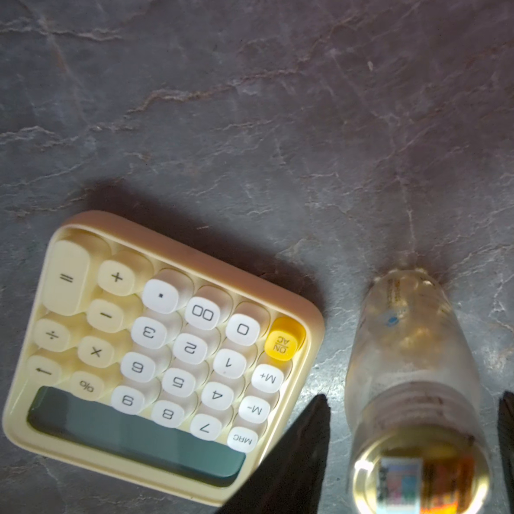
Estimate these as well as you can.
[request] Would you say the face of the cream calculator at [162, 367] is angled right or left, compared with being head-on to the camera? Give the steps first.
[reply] Normal (right, down, forward): x=-0.38, y=0.30, z=-0.87
Result: Left
